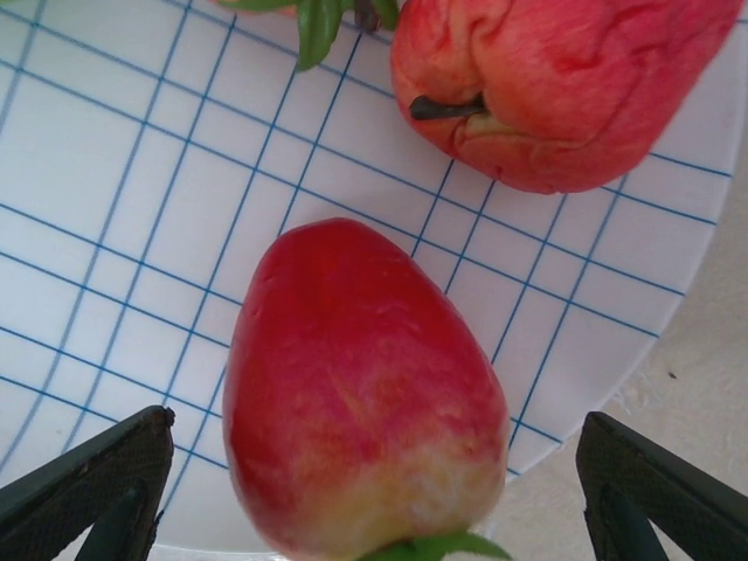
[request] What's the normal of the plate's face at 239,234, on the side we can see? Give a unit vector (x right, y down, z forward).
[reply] x=-0.01, y=0.07, z=-1.00
